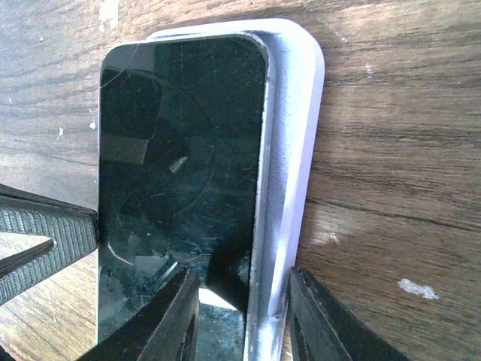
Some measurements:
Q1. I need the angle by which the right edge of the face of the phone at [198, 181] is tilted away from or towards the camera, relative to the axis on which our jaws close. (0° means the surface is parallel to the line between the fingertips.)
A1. towards by 28°

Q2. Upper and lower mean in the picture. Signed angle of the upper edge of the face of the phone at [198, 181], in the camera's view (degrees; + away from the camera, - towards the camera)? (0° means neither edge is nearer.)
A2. -8

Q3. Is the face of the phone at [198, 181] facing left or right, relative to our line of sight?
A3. left

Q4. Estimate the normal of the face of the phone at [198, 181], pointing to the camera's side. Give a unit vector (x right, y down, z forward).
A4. x=-0.47, y=0.11, z=-0.87

